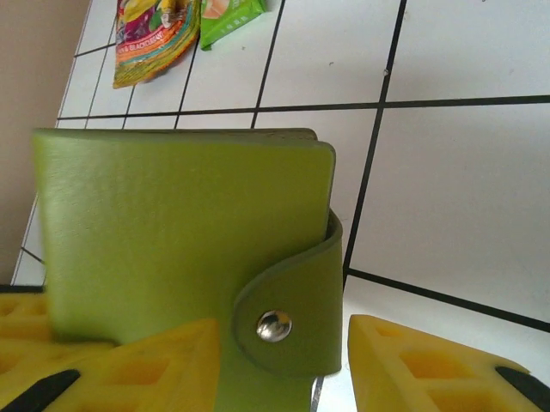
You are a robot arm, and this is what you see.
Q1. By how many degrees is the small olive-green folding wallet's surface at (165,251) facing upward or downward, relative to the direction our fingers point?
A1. Up by 14 degrees

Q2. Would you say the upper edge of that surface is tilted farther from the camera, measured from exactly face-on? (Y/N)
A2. N

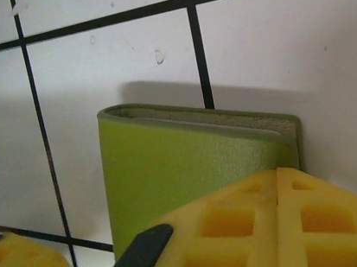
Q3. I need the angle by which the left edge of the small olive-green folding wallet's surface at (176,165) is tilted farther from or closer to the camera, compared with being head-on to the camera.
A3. Farther by 41 degrees

